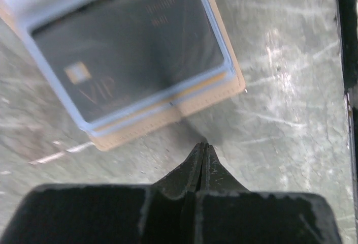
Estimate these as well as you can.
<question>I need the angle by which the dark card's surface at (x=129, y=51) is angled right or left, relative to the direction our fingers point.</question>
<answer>6° right</answer>
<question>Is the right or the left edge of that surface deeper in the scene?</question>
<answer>Left</answer>
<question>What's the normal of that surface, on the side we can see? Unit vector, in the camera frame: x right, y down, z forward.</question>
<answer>[-0.08, 0.31, -0.95]</answer>
